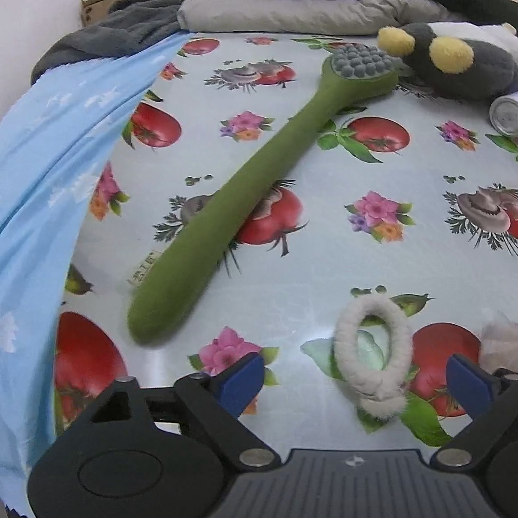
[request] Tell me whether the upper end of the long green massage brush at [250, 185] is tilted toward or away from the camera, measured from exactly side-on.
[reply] away
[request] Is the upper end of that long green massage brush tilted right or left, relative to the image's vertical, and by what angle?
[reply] right by 39 deg
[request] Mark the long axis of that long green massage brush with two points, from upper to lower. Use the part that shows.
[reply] [385, 46] and [140, 345]
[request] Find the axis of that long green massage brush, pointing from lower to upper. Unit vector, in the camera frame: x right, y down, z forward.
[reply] [0.48, -0.76, 0.44]
